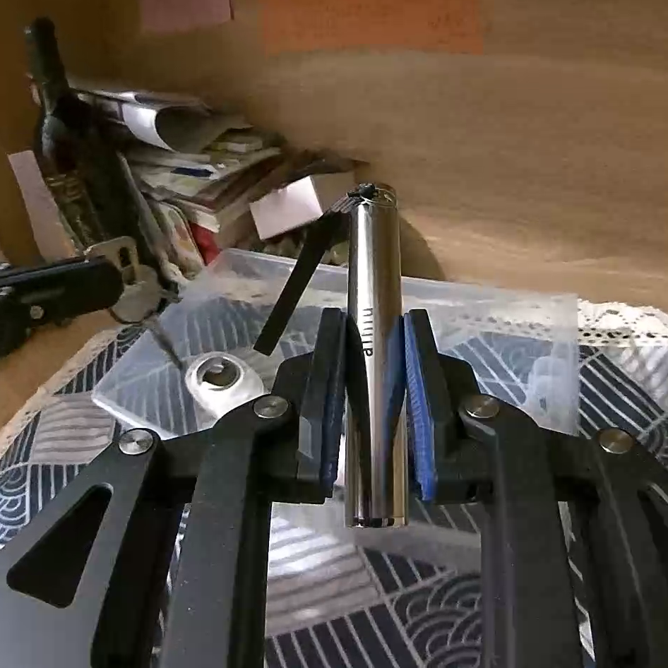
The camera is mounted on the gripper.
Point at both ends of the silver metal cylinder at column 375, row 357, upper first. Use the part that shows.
column 374, row 185 and column 375, row 527

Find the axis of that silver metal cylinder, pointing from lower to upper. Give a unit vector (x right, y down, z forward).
[0.05, -0.91, 0.42]

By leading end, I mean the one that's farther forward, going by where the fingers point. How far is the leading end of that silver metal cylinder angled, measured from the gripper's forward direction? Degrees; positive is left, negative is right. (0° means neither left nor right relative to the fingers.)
0

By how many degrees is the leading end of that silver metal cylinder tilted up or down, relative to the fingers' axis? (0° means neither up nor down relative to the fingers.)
35° up

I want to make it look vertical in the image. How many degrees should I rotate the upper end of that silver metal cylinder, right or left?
0°

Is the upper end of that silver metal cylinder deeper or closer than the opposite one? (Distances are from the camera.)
deeper

